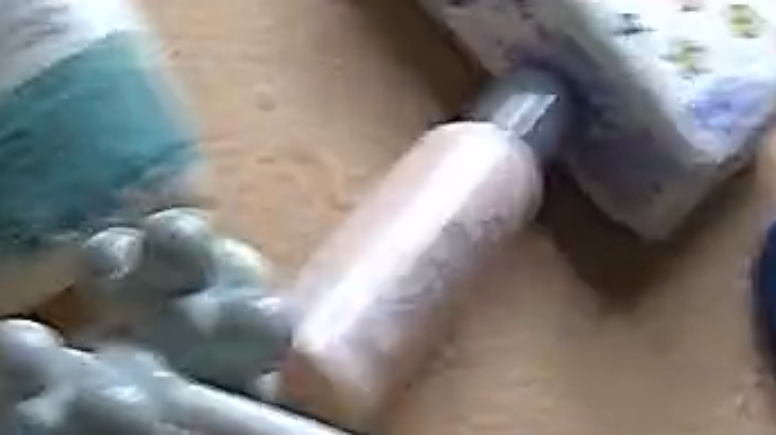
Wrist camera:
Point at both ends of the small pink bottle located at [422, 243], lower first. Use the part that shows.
[296, 409] and [546, 76]
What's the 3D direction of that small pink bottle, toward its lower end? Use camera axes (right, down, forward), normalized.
[-0.48, 0.60, -0.64]
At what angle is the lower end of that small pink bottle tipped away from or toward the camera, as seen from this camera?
41 degrees toward the camera
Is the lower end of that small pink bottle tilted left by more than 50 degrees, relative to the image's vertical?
no
